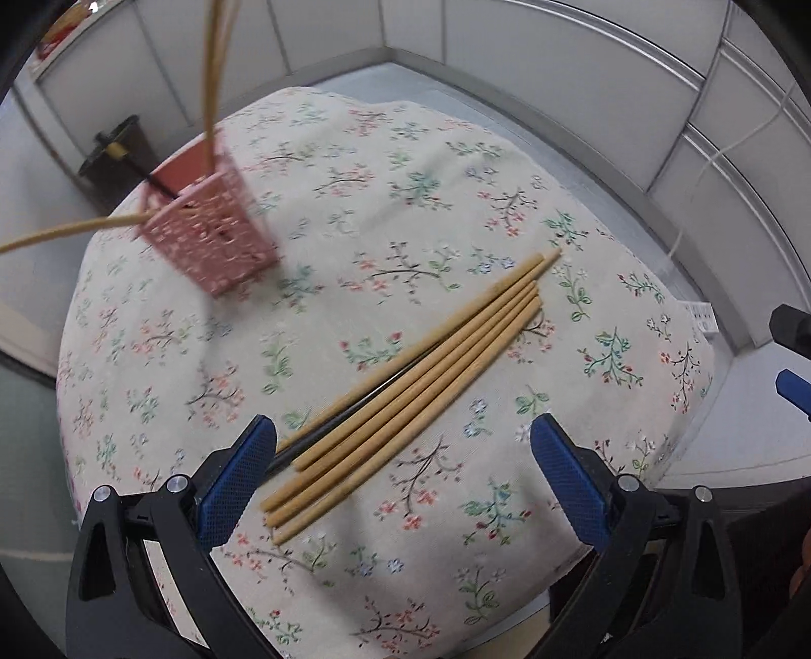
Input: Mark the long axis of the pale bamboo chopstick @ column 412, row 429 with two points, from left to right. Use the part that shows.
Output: column 274, row 543 and column 540, row 300
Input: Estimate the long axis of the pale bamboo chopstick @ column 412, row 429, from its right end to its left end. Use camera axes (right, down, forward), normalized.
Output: (-0.73, 0.65, -0.21)
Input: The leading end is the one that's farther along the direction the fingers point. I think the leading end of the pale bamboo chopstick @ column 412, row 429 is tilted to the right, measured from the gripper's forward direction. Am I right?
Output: yes
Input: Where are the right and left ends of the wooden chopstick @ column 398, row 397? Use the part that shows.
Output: column 533, row 280 and column 258, row 504
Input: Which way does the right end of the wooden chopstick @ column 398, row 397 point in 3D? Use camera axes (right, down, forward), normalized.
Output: (0.77, -0.61, 0.20)
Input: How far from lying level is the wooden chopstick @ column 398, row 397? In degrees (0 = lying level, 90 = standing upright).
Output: 0°
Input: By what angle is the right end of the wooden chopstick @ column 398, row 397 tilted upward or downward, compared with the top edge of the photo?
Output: up by 39°
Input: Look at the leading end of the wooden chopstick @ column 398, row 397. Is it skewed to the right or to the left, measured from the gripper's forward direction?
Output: right
